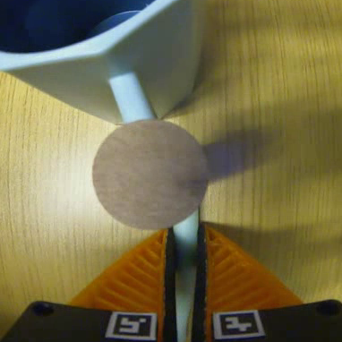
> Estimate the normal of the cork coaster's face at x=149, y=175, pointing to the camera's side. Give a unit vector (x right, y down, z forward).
(-0.09, -0.01, -1.00)
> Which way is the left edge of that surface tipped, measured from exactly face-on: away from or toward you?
Away
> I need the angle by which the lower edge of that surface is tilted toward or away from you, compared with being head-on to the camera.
1° away
